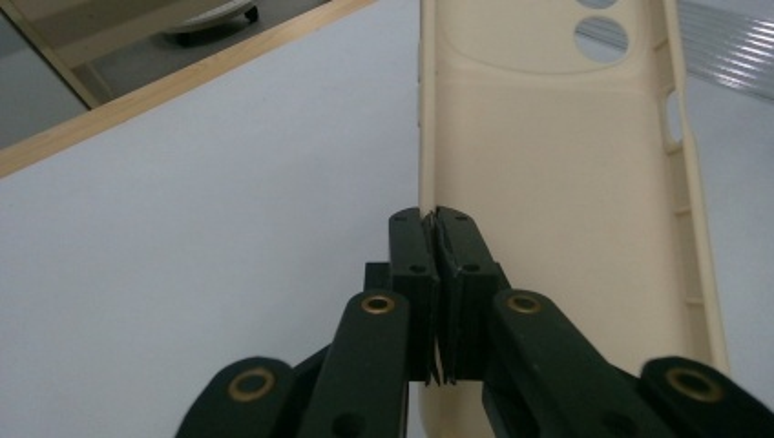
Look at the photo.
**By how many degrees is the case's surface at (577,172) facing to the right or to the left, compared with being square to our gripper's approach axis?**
1 degree right

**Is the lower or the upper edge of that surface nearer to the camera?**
Lower

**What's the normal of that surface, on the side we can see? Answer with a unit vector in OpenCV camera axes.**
x=0.02, y=-0.20, z=-0.98

